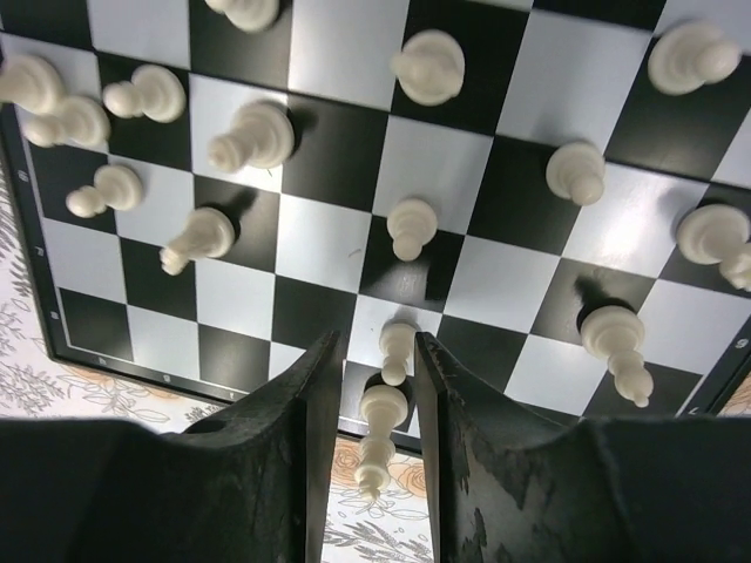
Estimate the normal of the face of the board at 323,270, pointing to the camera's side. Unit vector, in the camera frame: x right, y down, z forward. x=-0.17, y=0.47, z=-0.86
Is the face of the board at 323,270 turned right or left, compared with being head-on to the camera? Left
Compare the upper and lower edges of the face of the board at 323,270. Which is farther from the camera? Lower
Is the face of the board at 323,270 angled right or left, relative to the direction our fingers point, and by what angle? 10° left
